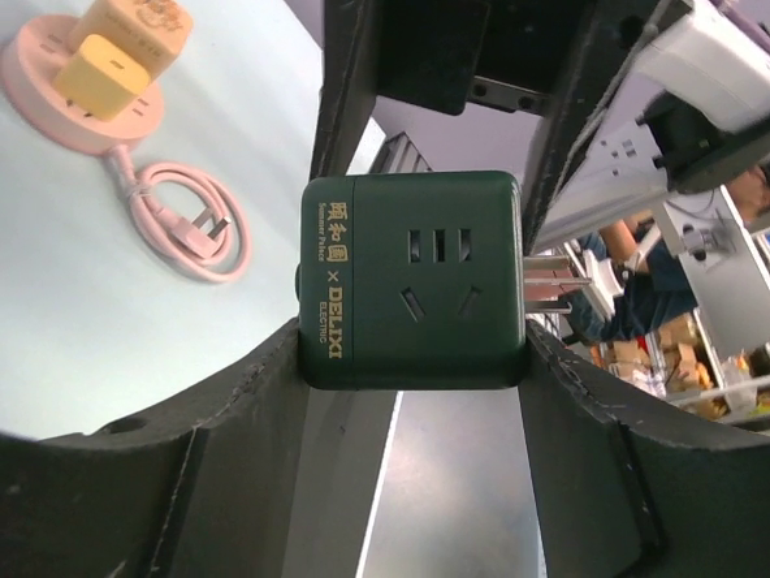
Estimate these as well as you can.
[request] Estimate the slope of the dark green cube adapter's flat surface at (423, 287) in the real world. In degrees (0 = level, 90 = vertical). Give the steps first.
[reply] Normal (right, down, forward): (-0.10, -0.08, -0.99)
Up: (0.77, -0.35, -0.54)
Result: 61 degrees
